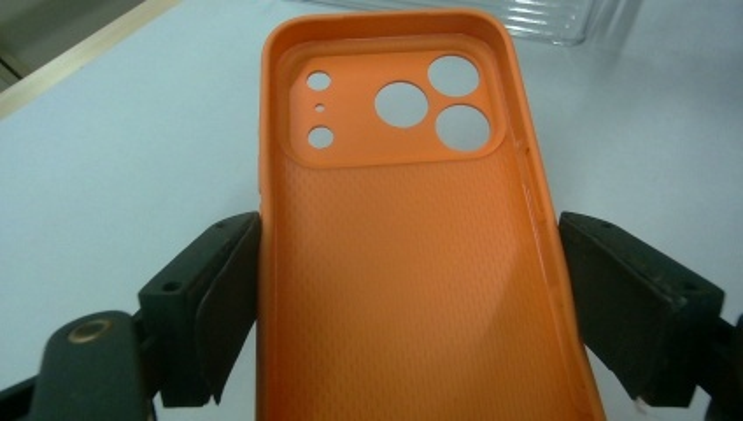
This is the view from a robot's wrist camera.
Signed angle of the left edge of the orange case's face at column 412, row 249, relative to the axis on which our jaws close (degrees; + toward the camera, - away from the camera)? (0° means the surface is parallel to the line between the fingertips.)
1
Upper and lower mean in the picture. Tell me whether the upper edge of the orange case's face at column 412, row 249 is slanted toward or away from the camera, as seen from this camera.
away
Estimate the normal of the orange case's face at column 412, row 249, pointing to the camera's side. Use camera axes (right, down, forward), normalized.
[0.01, -0.31, -0.95]
